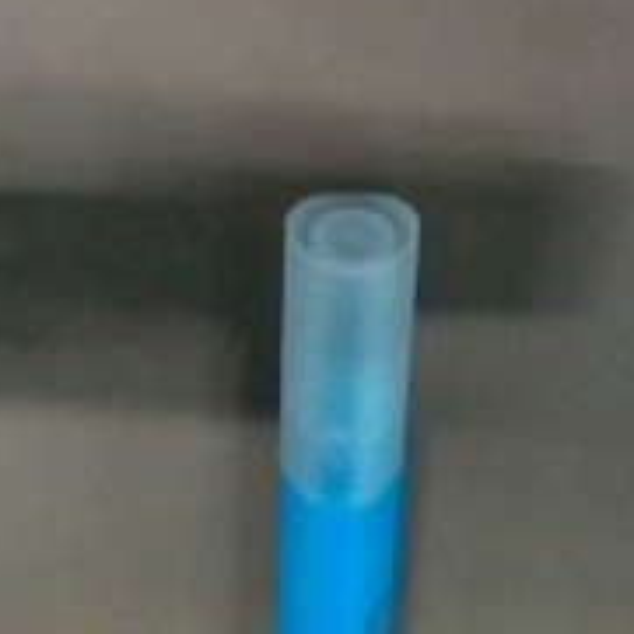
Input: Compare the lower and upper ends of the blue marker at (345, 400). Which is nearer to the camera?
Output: upper
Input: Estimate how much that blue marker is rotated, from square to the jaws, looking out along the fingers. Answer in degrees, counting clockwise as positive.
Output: 3
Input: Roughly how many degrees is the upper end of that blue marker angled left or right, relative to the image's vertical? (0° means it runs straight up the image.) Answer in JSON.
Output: {"direction": "right", "degrees": 1}
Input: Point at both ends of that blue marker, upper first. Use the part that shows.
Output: (350, 194) and (339, 632)
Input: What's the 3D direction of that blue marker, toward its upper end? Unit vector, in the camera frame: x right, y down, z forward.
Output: [0.00, -0.80, -0.60]
